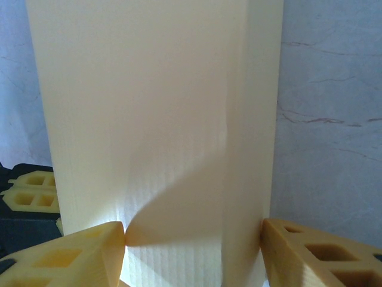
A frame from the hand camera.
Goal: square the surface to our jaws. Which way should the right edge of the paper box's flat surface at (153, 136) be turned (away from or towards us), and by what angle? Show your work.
Normal (right, down, forward): [-0.53, 0.17, -0.83]
Line between the fingertips: [1.00, -0.01, 0.00]
Result: Turn it 32° away from us.
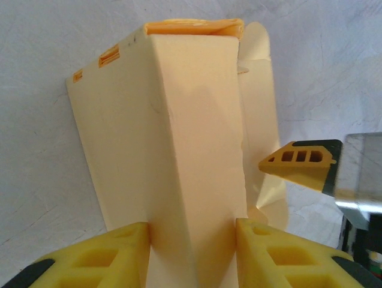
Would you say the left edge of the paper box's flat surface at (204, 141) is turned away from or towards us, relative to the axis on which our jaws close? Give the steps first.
Normal (right, down, forward): [0.61, 0.08, -0.79]
Line between the fingertips: [1.00, -0.01, 0.01]
Result: Towards us.
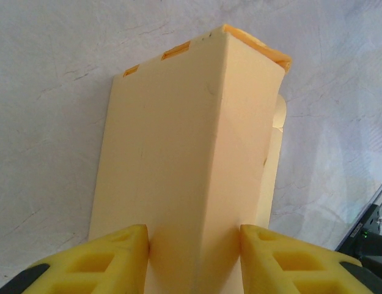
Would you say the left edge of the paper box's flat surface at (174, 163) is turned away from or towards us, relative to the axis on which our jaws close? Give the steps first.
Normal (right, down, forward): [-0.76, -0.11, -0.64]
Line between the fingertips: [1.00, -0.01, 0.00]
Result: Away from us.
